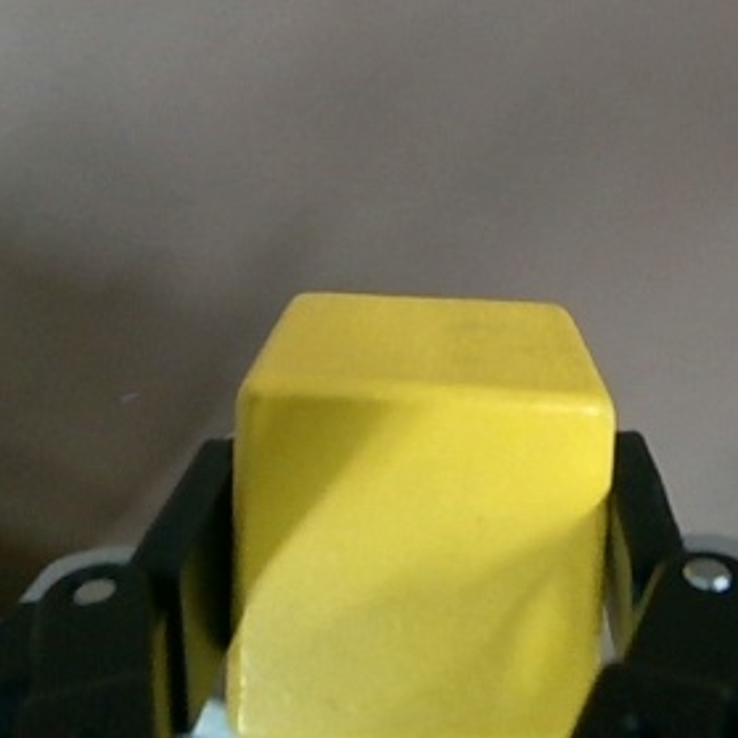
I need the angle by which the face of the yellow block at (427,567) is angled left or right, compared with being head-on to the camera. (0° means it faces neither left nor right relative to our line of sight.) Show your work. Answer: Normal (right, down, forward): x=-0.11, y=0.27, z=-0.96
Result: left by 3°
